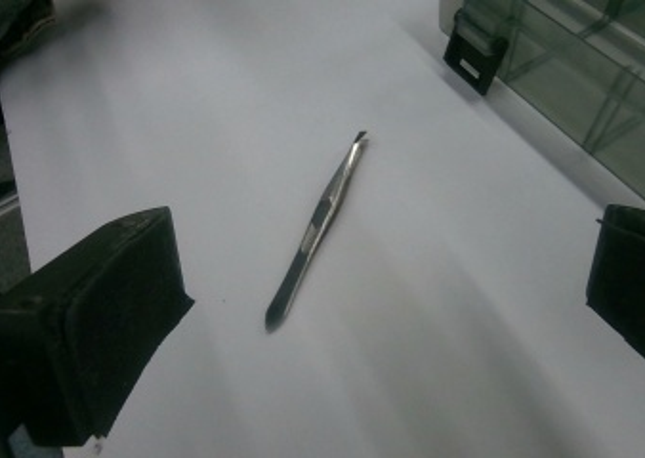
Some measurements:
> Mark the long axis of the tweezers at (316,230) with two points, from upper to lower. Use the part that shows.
(364,131) and (268,331)
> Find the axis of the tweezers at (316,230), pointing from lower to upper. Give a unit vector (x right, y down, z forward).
[0.41, -0.86, 0.32]
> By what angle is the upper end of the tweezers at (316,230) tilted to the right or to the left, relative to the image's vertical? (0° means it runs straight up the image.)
To the right by 26 degrees.
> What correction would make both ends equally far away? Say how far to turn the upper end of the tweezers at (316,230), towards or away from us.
Turn it towards us by 19 degrees.
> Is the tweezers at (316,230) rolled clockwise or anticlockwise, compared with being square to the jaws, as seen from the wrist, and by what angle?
Clockwise by 28 degrees.
